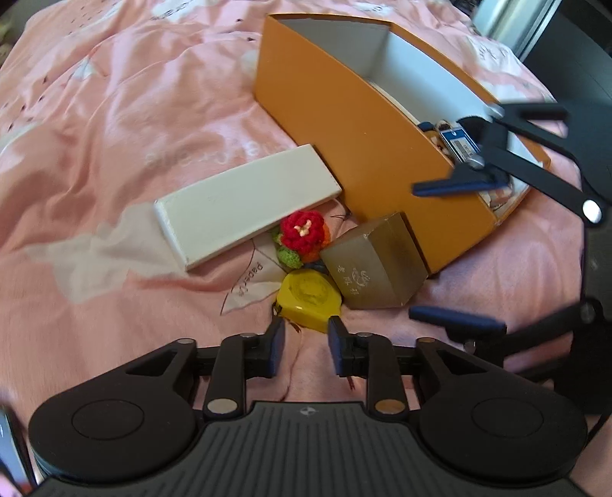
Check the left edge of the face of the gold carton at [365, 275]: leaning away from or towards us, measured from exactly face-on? away
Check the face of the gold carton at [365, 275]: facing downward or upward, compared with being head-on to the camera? down
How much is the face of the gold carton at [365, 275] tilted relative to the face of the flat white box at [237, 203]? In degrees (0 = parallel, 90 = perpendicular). 80 deg
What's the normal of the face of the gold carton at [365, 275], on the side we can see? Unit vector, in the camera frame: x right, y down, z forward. [-0.66, 0.41, -0.63]
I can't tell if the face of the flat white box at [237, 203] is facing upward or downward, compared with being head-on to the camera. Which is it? up
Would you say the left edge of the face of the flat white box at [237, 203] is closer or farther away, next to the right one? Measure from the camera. closer
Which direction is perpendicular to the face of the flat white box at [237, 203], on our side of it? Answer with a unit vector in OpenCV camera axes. [0.36, -0.33, -0.87]
